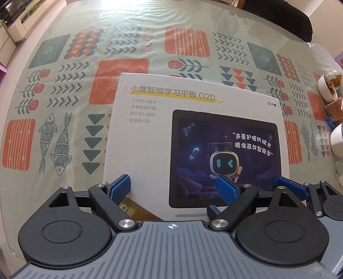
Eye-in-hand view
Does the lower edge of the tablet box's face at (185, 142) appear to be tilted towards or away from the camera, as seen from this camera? Towards.
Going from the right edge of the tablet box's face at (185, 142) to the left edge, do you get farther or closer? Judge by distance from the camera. Closer.
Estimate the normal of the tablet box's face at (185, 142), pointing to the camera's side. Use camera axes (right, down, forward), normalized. x=0.13, y=-0.25, z=-0.96
